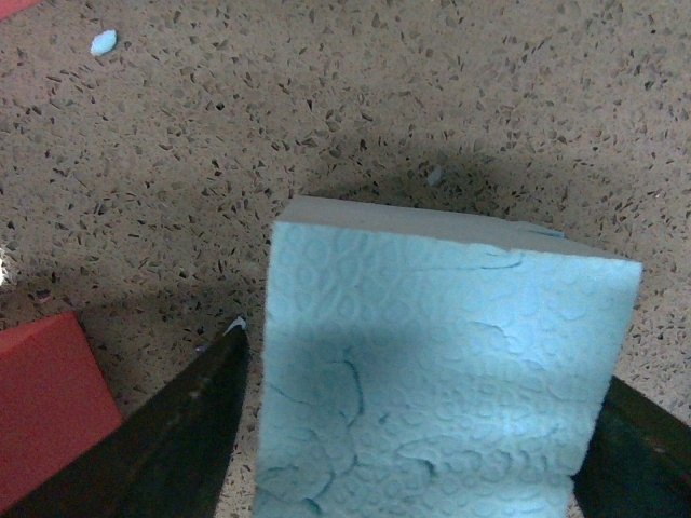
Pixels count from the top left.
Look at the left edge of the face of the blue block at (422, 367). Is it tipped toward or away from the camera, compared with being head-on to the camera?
Toward.

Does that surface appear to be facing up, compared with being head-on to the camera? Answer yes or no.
No.

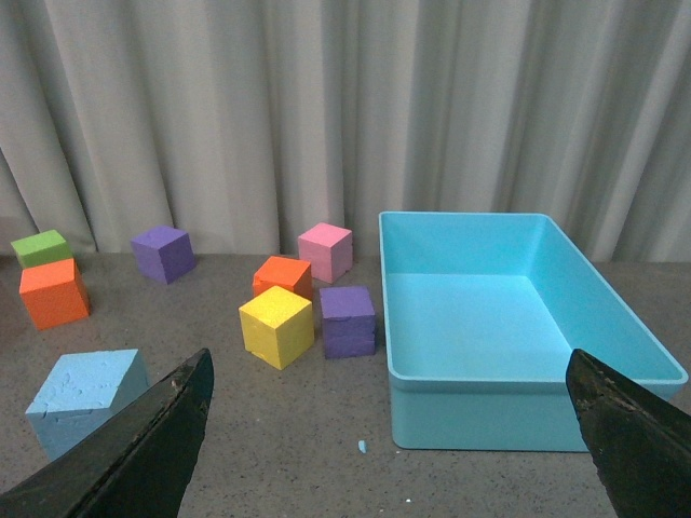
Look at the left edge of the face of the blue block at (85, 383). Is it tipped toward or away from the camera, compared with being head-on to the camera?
Away.

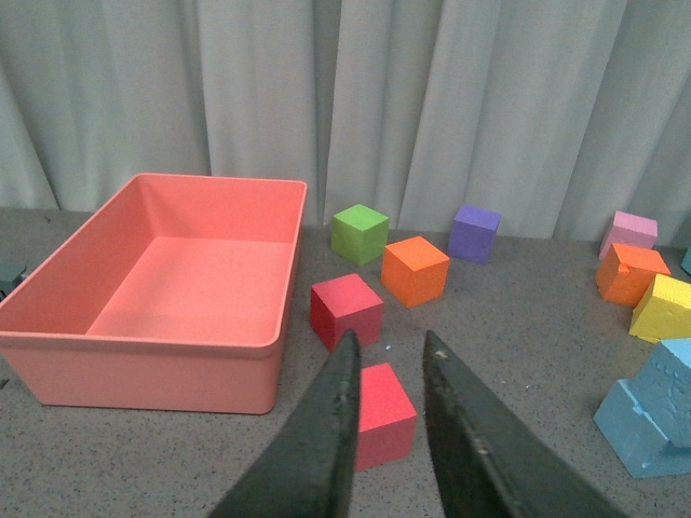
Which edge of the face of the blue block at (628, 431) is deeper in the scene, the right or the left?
Left.

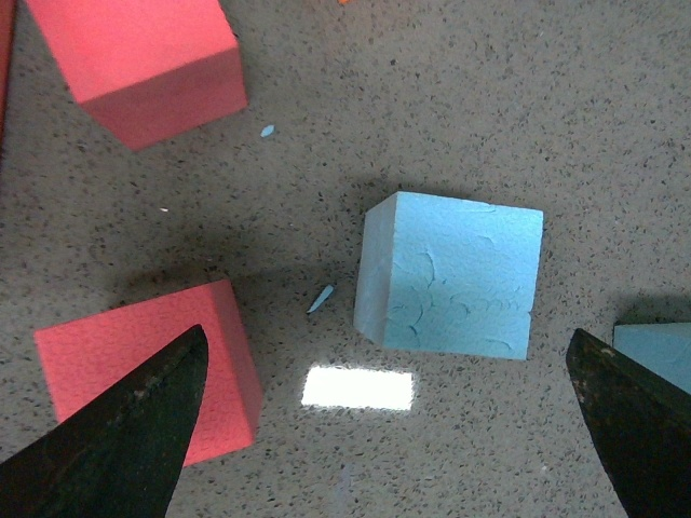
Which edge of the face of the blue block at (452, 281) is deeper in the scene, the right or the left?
Right.

